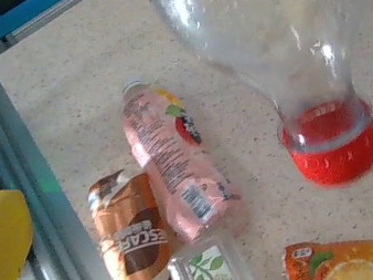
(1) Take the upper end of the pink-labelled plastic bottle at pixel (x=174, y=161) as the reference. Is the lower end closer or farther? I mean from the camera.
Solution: closer
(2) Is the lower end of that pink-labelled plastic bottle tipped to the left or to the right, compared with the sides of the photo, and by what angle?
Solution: right by 31°
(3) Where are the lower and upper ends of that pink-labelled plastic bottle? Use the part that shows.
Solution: (x=223, y=243) and (x=128, y=83)
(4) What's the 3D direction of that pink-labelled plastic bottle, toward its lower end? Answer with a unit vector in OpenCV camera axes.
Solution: x=0.47, y=0.71, z=-0.52
